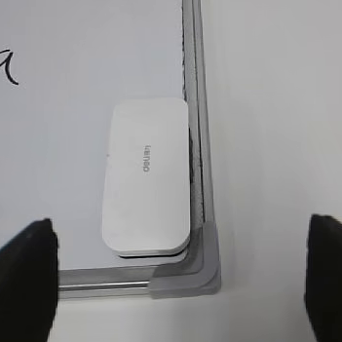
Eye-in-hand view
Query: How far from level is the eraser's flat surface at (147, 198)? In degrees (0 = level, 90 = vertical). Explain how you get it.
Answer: Normal (right, down, forward): [-0.10, -0.62, -0.78]
Up: [-0.09, -0.54, -0.84]
Result: 6°.
